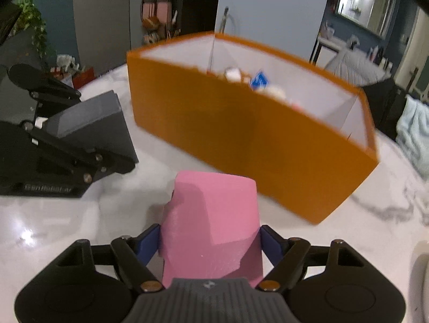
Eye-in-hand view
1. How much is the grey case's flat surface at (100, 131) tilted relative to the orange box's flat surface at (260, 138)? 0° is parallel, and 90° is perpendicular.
65°
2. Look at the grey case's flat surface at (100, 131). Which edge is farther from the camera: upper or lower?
The lower edge
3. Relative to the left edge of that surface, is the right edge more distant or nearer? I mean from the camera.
More distant
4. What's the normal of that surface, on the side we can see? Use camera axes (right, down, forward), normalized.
x=0.51, y=0.74, z=-0.43
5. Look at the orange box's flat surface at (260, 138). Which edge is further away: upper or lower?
The lower edge
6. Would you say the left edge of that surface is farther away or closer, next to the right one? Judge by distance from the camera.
Farther away
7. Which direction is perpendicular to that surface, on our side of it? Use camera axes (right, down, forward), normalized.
x=-0.54, y=0.57, z=-0.62
